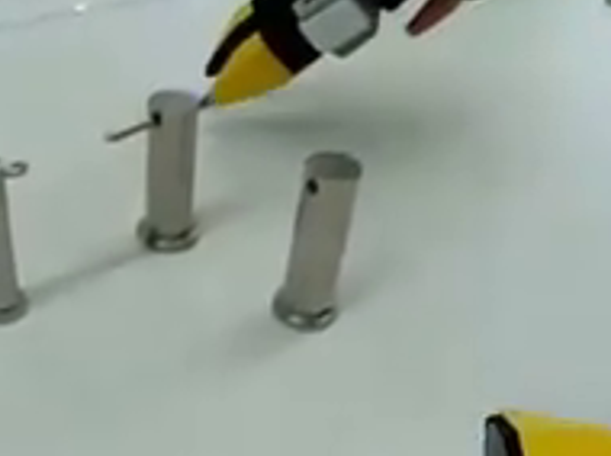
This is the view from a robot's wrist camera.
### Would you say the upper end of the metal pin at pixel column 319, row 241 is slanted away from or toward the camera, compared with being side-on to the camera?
toward

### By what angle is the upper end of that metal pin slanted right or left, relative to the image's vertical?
right by 11 degrees

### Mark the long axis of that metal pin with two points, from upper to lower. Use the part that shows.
column 334, row 153 and column 301, row 329

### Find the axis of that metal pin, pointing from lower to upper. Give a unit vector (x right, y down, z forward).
[0.13, -0.79, -0.60]

